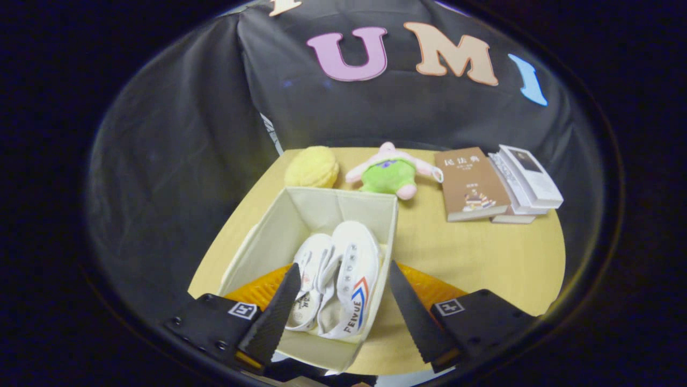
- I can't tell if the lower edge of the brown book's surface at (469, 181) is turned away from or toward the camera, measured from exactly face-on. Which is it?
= toward
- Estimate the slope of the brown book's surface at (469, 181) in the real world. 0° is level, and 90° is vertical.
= 16°
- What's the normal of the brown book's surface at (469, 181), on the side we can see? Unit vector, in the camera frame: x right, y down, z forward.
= x=-0.44, y=-0.67, z=-0.60
